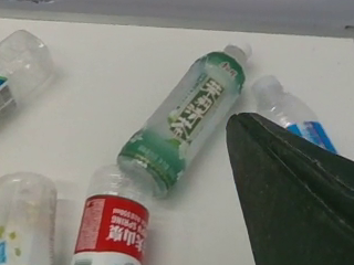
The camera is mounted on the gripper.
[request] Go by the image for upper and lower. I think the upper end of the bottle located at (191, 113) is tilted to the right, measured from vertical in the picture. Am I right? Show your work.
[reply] Ends: upper (244, 42); lower (139, 183)
Result: Yes
